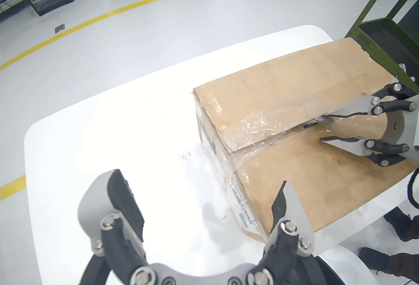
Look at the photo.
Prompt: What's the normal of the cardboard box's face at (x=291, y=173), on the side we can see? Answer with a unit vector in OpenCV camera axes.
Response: [0.01, -0.43, -0.90]

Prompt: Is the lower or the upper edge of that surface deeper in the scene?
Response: upper

